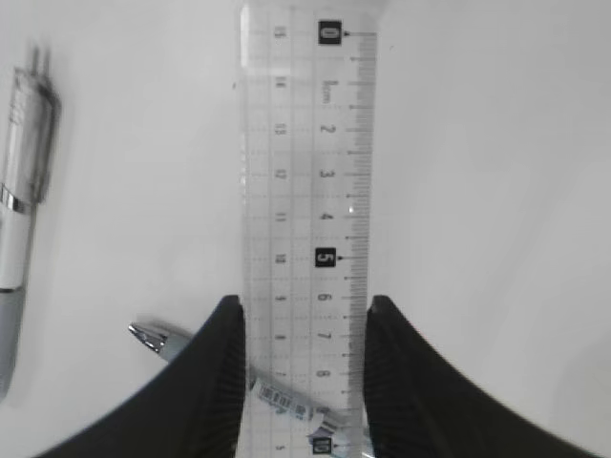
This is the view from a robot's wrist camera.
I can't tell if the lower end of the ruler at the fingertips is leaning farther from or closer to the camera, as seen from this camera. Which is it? Farther
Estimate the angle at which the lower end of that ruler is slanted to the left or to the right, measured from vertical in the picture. 2° left
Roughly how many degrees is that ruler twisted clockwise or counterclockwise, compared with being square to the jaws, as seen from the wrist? 2° CW
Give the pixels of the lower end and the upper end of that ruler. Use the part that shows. (297, 457) and (315, 3)
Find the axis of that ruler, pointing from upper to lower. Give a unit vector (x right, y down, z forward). x=-0.04, y=0.96, z=0.26
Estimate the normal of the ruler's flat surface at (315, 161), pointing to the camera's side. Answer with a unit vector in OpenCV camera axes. x=0.05, y=0.30, z=-0.95
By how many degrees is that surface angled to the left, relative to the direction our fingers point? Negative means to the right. -2
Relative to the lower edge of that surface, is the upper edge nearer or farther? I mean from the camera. Nearer
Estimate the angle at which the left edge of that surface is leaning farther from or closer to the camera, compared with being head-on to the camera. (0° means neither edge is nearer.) 4° closer
